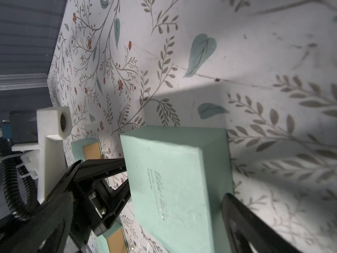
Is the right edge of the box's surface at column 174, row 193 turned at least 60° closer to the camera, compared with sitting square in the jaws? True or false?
false
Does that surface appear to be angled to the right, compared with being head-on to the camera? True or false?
false
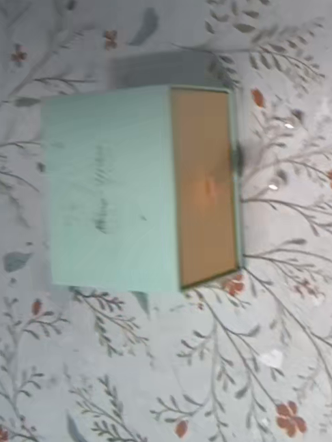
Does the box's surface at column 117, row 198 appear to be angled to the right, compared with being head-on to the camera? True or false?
false
